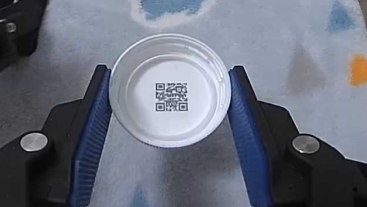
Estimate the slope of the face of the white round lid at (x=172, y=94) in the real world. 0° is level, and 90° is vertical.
16°
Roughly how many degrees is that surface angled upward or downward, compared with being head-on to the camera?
15° up
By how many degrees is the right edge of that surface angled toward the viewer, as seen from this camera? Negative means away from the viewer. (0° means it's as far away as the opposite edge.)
2
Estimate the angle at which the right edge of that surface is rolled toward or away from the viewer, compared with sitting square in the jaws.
2° toward
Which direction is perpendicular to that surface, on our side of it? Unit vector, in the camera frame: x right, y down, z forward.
[0.00, -0.23, -0.97]
